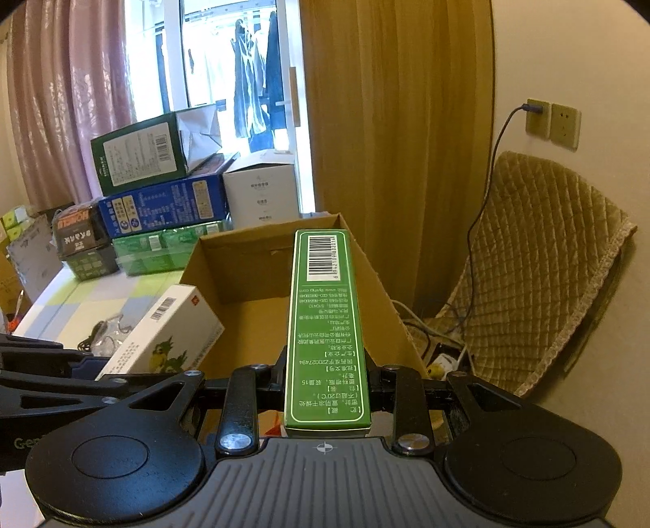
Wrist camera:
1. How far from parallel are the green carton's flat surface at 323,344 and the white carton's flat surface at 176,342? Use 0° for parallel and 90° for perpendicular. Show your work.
Normal (right, down, forward): [0.00, -0.76, -0.65]
Other normal: [0.87, 0.03, -0.49]
Result: 73°
